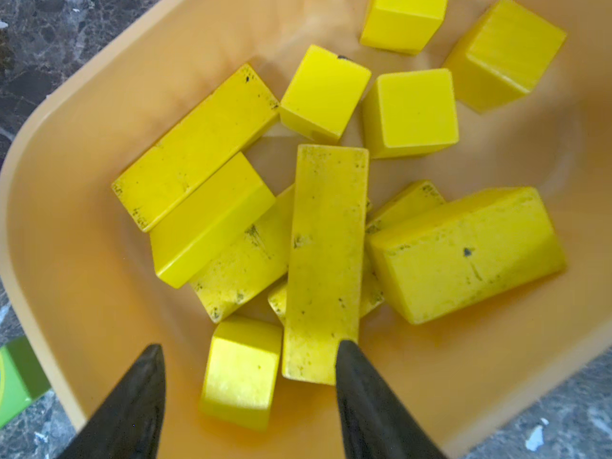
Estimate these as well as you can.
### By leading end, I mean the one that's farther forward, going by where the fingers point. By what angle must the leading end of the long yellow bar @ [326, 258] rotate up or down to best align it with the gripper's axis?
turn it 61 deg down

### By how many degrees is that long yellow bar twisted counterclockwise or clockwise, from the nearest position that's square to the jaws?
8 deg clockwise

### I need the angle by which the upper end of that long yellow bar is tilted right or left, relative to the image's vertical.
6 deg right

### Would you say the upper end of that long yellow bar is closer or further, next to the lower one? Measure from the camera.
closer

